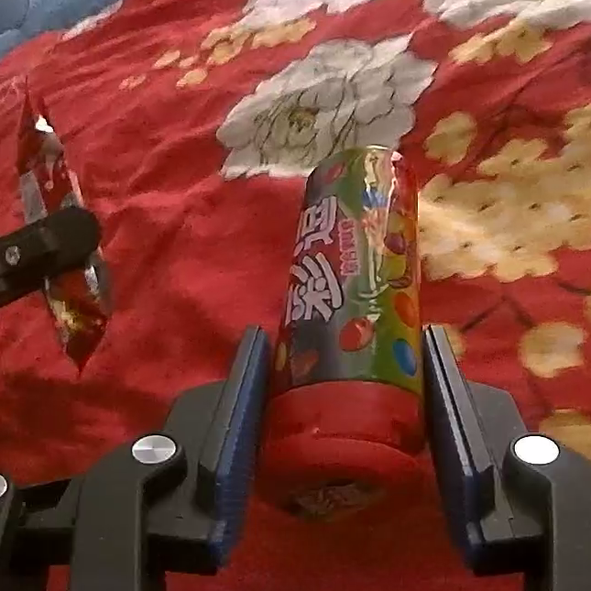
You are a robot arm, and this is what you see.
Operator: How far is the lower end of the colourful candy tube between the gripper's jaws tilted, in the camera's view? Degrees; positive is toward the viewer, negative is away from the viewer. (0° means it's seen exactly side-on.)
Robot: 41
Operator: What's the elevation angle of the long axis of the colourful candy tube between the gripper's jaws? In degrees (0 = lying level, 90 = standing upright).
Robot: 2°
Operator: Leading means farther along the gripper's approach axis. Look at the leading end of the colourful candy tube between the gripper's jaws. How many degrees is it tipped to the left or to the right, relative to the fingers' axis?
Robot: right by 5°
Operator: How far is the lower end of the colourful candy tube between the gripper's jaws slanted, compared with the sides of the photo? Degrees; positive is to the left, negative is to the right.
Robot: 5
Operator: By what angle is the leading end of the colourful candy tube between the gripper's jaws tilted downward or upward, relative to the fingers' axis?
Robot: up by 26°
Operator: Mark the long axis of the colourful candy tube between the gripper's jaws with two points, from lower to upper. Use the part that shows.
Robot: (334, 522) and (367, 144)
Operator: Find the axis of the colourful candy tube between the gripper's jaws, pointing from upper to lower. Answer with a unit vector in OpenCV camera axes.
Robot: (-0.14, 0.76, -0.63)
